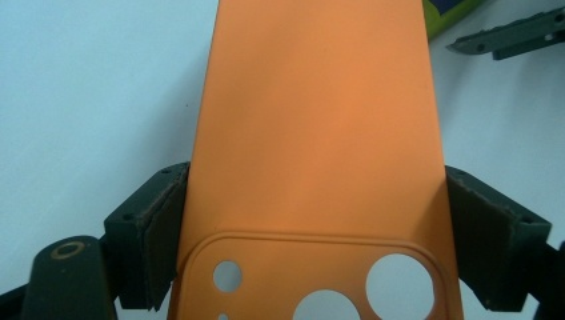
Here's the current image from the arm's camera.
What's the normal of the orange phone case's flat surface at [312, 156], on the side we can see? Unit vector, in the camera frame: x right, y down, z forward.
x=-0.01, y=-0.25, z=-0.97

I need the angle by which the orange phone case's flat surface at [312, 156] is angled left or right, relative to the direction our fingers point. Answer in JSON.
{"direction": "left", "degrees": 1}

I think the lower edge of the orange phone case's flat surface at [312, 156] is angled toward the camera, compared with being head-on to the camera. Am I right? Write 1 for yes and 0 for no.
1

